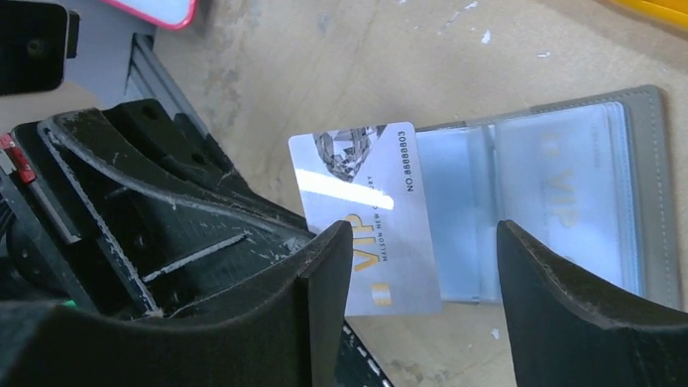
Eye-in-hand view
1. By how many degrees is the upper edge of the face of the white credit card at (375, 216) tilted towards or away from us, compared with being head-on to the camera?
21° towards.
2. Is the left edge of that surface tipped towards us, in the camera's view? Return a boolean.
False
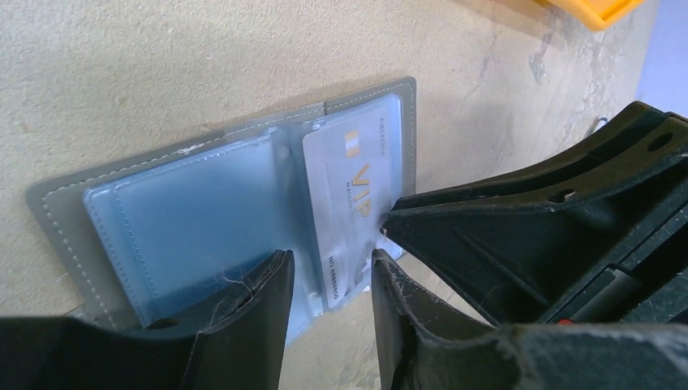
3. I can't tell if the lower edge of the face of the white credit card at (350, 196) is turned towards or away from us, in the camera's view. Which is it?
Away.
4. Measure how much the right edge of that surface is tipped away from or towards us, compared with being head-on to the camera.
46° away.
